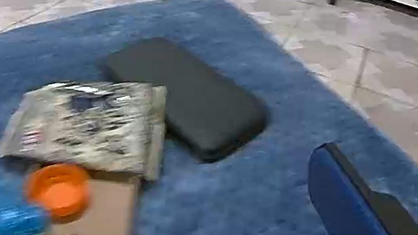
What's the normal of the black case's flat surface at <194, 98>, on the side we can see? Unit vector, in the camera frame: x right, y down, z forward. x=0.10, y=-0.72, z=-0.69
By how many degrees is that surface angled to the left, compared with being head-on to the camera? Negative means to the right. -7
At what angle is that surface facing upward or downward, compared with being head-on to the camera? 49° up.
